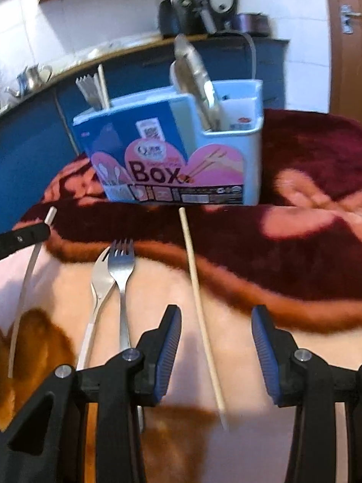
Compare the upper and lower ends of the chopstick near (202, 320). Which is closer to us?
The lower end

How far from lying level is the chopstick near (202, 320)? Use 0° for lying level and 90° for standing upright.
2°

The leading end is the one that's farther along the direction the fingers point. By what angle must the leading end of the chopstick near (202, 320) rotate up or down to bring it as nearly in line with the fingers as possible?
Turn it down by 36°

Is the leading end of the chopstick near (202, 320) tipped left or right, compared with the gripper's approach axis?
Left

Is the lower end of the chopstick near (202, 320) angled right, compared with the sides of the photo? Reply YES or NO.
YES

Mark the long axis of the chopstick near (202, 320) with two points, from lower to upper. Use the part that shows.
(226, 430) and (182, 207)

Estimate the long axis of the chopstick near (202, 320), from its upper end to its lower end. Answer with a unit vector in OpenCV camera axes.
x=0.10, y=0.73, z=-0.67

